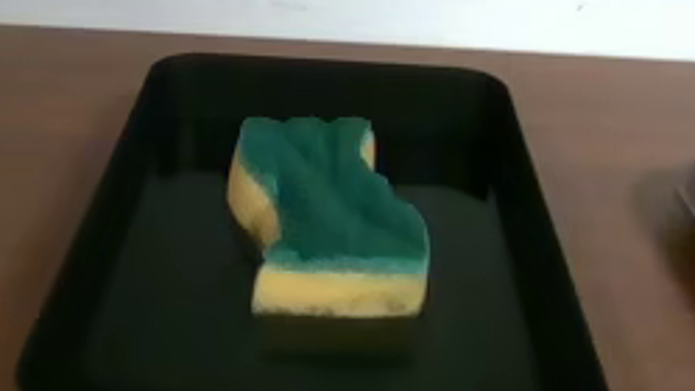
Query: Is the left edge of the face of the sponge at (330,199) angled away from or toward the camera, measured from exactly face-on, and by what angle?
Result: Toward the camera by 3 deg
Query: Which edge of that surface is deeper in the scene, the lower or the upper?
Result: The upper edge
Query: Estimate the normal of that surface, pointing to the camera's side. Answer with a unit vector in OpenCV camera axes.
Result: x=0.04, y=-0.81, z=-0.59
